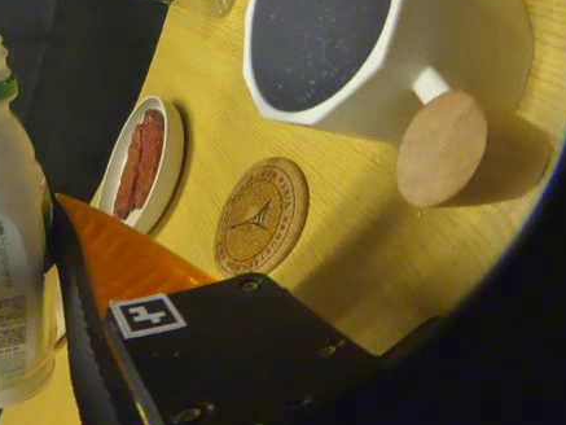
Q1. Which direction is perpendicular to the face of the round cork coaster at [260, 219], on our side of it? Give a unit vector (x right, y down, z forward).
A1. x=-0.74, y=-0.15, z=-0.66

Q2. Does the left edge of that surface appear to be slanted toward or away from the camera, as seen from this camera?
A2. Away from the camera.

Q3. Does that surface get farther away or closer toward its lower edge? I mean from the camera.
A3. Closer.

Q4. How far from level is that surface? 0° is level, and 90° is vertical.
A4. 0°.

